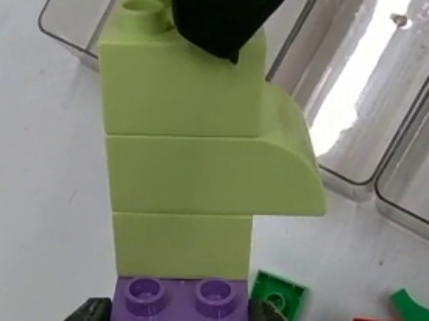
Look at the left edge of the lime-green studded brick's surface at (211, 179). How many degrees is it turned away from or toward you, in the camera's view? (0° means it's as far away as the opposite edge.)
away from me by 2 degrees

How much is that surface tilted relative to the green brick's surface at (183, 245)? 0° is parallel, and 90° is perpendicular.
2 degrees

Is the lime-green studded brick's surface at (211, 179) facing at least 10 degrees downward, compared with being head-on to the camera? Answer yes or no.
yes

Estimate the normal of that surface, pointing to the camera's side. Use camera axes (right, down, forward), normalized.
(-0.03, 0.49, -0.87)

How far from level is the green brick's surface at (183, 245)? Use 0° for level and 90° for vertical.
42 degrees

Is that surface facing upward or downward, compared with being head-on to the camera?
downward

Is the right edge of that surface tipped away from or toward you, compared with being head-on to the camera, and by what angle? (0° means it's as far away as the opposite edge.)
toward me by 6 degrees

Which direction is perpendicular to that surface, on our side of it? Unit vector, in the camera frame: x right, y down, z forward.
(-0.04, 0.47, -0.88)

